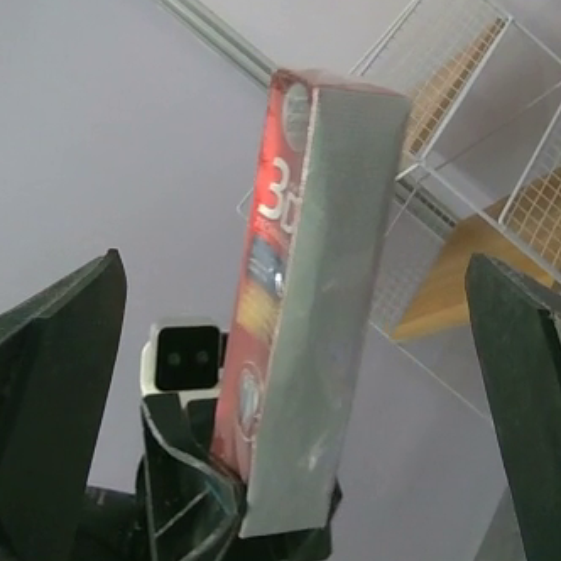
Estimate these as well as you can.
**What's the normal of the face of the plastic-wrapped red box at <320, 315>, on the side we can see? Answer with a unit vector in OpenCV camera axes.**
[0.23, 0.40, -0.89]

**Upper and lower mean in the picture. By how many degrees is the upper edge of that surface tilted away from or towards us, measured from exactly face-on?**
28 degrees towards us

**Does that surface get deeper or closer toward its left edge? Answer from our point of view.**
Closer

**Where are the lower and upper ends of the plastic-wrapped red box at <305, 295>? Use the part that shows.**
<260, 539> and <345, 75>

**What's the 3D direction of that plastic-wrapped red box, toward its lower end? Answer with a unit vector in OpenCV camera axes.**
[-0.15, 0.91, 0.38]

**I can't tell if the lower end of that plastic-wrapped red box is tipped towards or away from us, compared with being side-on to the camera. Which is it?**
Away from us

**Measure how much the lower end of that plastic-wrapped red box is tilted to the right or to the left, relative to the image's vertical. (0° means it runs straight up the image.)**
10 degrees to the left

